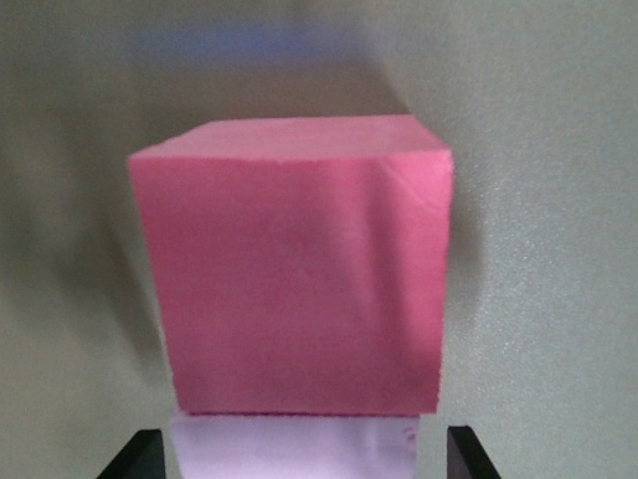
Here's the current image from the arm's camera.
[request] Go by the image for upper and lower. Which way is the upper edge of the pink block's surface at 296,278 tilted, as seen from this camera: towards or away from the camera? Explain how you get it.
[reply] Normal (right, down, forward): x=-0.08, y=0.34, z=-0.94
Result: Towards.
